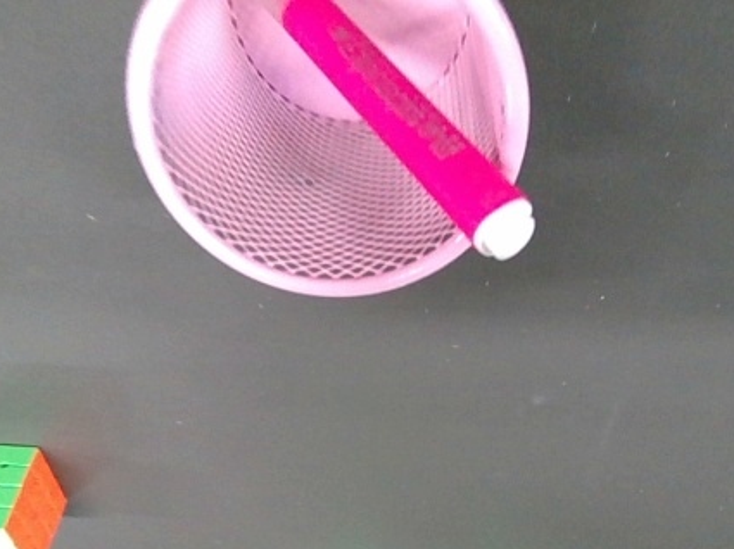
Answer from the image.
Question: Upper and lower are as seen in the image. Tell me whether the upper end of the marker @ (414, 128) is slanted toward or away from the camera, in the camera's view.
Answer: away

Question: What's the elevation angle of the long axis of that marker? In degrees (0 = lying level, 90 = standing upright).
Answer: 58 degrees

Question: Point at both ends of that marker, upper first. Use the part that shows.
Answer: (289, 0) and (526, 245)

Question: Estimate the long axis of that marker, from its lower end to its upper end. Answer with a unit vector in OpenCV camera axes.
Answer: [-0.49, -0.63, 0.61]

